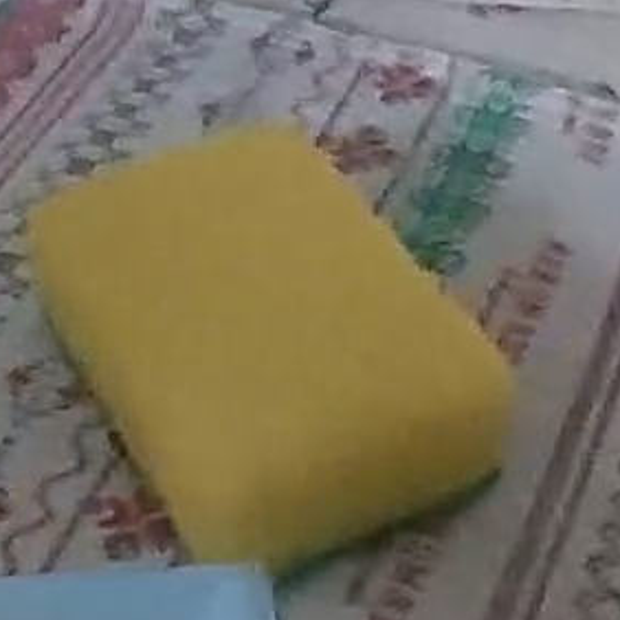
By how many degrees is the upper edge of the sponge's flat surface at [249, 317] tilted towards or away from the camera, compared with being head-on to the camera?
away by 42°
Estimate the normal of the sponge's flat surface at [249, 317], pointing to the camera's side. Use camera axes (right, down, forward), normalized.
(-0.05, -0.68, -0.74)
